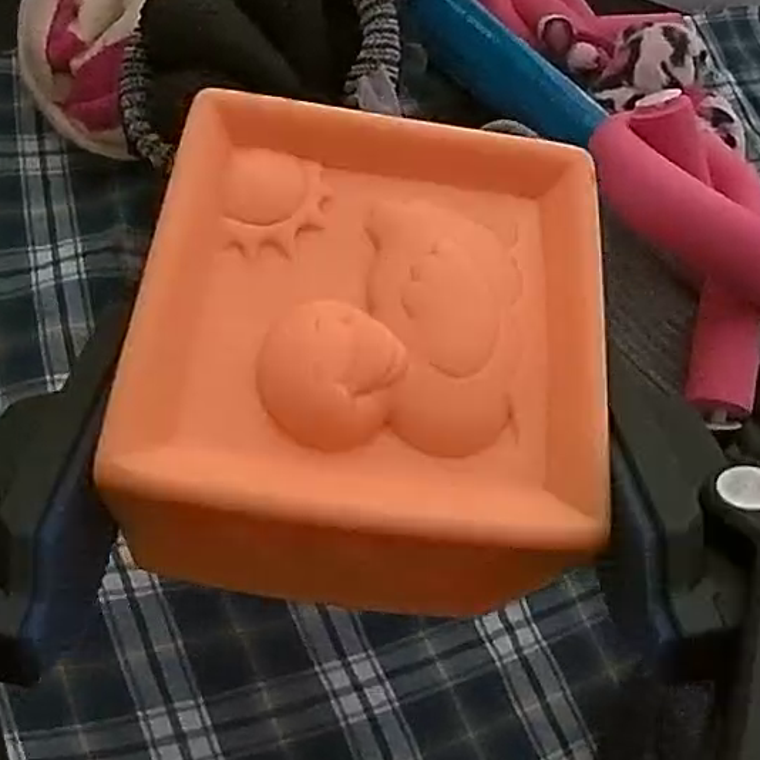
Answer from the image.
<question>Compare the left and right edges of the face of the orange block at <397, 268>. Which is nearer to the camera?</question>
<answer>The left edge</answer>
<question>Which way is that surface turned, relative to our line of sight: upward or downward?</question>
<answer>Upward</answer>
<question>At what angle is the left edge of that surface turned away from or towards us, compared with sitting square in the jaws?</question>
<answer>6° towards us</answer>
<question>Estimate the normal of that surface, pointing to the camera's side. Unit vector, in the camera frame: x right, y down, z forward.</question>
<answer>x=0.15, y=-0.35, z=-0.92</answer>
